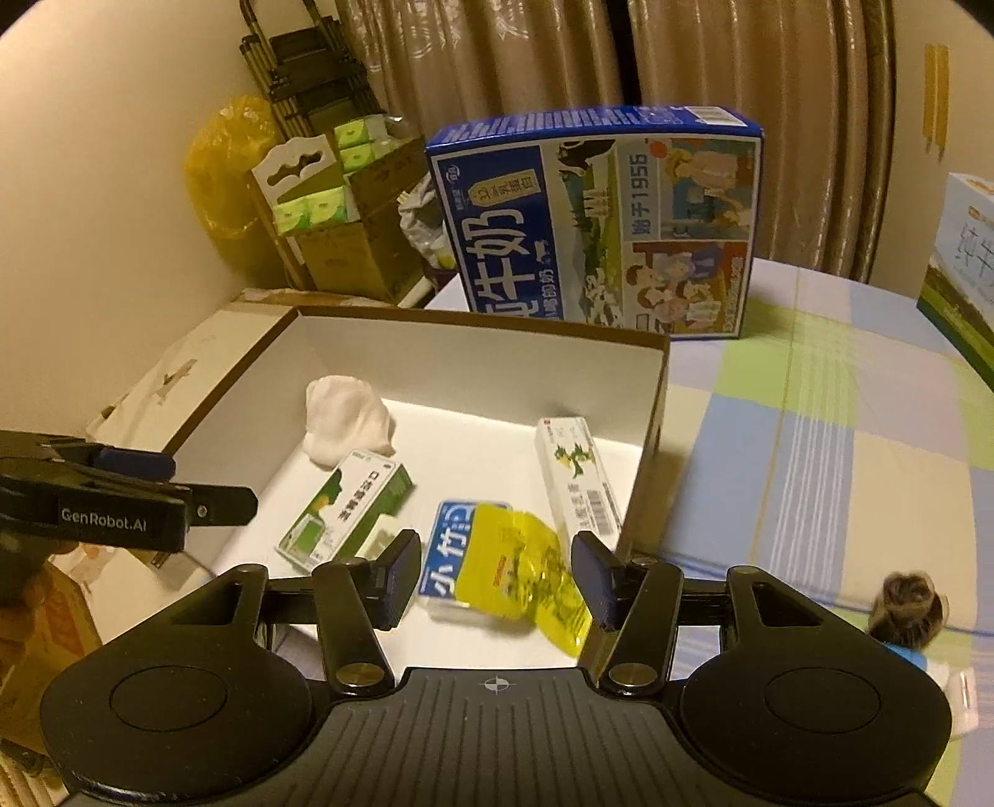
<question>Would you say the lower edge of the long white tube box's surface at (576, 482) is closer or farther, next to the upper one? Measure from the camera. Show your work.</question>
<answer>Normal (right, down, forward): [0.05, -0.78, -0.63]
Result: Closer</answer>
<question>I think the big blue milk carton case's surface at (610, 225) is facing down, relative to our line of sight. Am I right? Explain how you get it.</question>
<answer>Normal (right, down, forward): [-0.10, 0.73, -0.68]
Result: Yes</answer>
